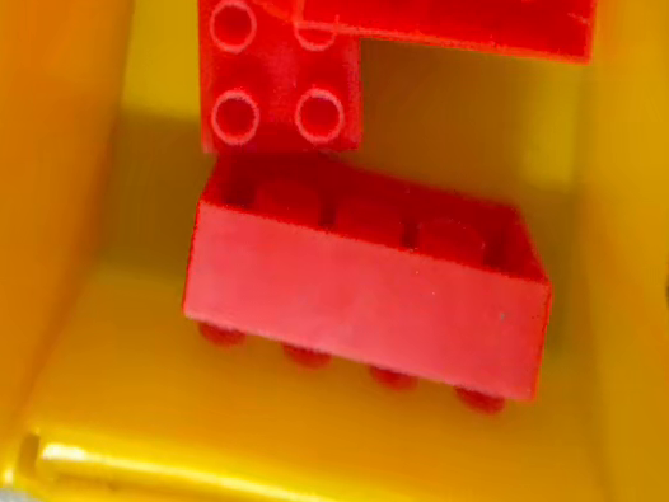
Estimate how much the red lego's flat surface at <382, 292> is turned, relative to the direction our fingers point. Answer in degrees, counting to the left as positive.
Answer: 6
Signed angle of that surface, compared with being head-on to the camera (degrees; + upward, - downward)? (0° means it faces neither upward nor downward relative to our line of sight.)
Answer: -25
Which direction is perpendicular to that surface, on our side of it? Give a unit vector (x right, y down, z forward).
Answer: [-0.03, 0.39, -0.92]
